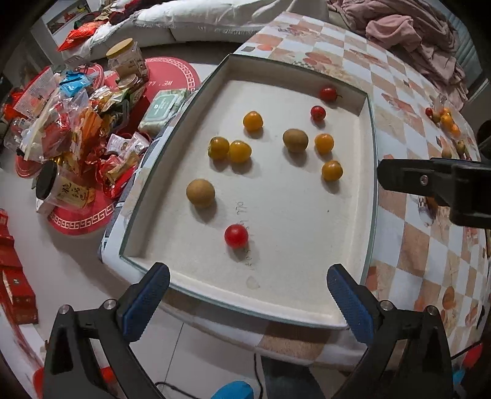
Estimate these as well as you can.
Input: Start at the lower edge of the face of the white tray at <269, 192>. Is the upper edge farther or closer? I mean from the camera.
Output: Farther.
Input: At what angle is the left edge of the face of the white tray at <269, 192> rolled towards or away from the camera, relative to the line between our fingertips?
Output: 0°.
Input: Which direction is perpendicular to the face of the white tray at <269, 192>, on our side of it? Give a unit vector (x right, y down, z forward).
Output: [0.00, -0.31, -0.95]
